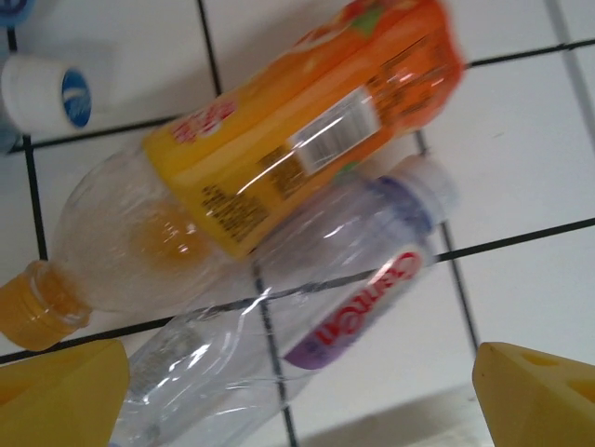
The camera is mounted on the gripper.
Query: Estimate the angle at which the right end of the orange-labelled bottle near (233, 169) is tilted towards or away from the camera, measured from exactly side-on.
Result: Away by 1°
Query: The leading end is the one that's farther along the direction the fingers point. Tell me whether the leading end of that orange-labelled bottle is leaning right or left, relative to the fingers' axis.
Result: Right
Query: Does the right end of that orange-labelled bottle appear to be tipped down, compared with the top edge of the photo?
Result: No
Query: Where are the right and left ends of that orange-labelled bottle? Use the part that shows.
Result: (447, 16) and (4, 334)
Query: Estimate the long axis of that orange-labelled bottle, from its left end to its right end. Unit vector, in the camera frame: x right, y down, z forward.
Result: (0.80, -0.59, 0.07)
